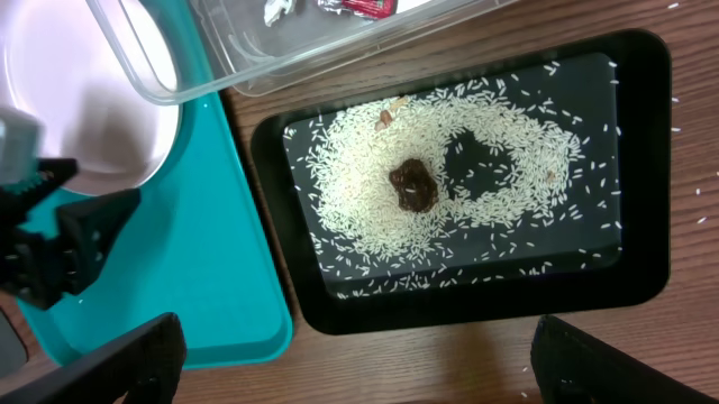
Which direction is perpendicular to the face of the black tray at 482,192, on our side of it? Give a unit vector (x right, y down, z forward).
x=-0.15, y=0.32, z=-0.93
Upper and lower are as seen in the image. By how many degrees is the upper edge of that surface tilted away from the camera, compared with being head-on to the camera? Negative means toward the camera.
-18
